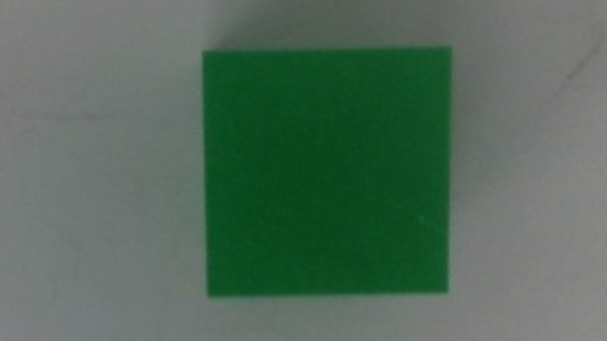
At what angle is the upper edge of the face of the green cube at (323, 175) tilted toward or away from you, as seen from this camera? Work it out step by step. Normal (right, down, forward): x=0.10, y=0.07, z=-0.99
Result: toward me by 4 degrees
